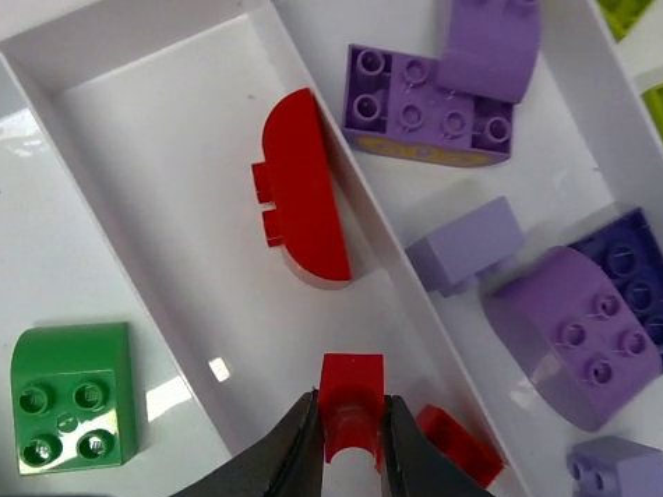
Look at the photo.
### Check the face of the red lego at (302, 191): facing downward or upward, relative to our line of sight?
Up

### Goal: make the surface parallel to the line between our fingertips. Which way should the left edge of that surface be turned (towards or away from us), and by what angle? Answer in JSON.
{"turn": "away", "degrees": 9}

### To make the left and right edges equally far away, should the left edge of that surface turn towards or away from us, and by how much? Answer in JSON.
{"turn": "away", "degrees": 1}

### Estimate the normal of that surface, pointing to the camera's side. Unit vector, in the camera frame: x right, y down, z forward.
[0.07, -0.15, -0.99]

